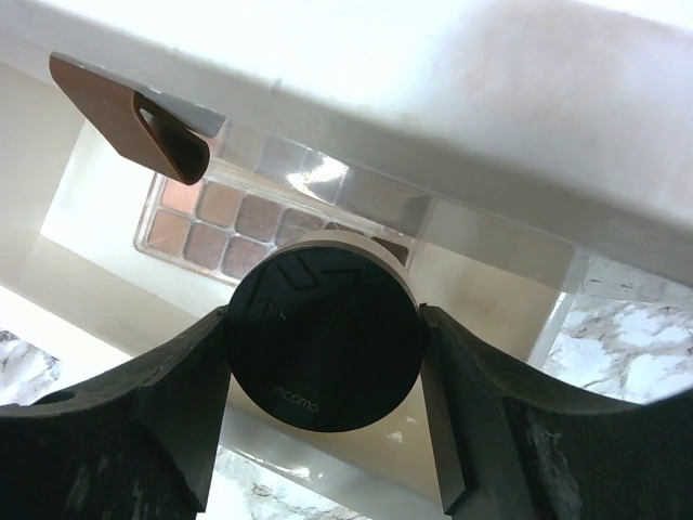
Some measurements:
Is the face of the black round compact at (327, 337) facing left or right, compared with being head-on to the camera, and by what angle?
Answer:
9° left
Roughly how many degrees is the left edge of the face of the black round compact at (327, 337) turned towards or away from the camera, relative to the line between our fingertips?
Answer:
5° away
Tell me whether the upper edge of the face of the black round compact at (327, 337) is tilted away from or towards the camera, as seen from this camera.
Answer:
towards
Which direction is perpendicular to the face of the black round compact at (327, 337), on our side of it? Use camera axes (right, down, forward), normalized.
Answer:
(-0.10, 0.14, -0.98)
